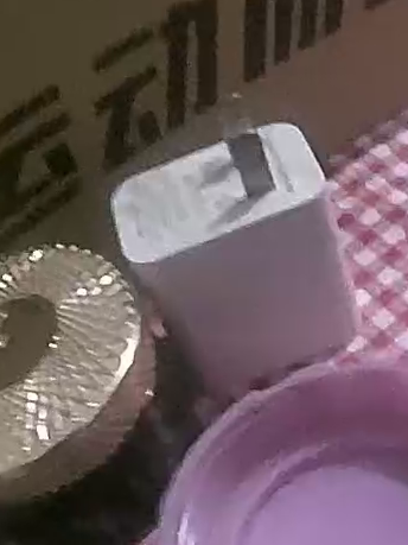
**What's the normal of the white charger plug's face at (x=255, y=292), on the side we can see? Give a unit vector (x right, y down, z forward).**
x=0.23, y=0.64, z=-0.73

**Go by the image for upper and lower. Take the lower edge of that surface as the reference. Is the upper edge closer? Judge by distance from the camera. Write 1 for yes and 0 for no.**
1

